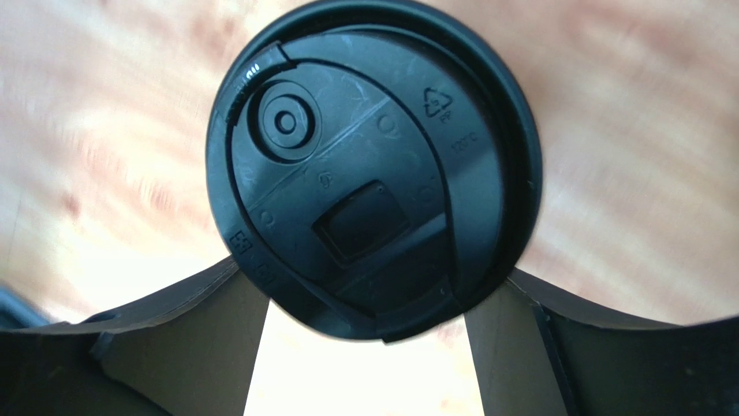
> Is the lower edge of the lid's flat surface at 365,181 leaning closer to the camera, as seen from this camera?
No
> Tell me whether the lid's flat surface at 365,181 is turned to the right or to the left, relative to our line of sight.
To the left
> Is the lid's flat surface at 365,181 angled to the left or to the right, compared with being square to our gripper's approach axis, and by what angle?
To the left by 13 degrees
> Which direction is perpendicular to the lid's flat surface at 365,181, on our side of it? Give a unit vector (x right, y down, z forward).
[-0.18, 0.25, -0.95]
